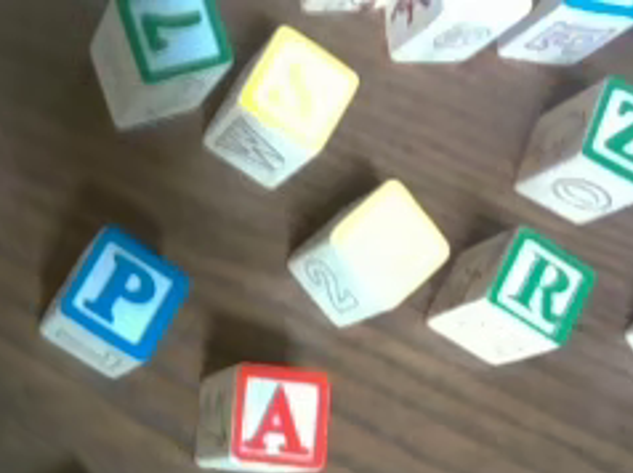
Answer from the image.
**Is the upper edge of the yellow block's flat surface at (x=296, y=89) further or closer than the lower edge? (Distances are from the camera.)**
Further.

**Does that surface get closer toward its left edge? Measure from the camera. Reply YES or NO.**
YES

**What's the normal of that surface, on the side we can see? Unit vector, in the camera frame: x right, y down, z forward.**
[0.46, -0.25, -0.85]

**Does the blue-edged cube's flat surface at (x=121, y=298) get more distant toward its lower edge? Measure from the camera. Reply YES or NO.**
NO

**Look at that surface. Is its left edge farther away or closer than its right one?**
Closer.

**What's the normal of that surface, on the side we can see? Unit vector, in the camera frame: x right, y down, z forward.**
[0.47, -0.28, -0.84]

